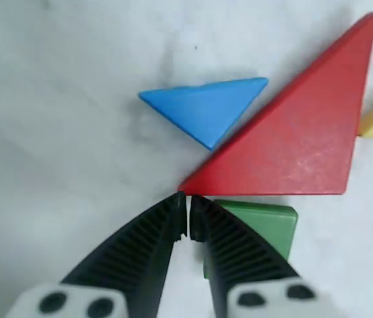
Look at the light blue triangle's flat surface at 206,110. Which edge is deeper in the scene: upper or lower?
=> lower
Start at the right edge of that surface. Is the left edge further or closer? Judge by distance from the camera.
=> closer
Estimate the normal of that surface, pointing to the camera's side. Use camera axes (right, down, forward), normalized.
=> x=0.10, y=0.33, z=-0.94
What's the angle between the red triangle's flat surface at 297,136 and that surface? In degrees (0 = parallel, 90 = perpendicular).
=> 7°
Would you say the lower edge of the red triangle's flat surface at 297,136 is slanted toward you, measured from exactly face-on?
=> nope
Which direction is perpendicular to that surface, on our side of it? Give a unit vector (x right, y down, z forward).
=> x=-0.01, y=0.30, z=-0.96
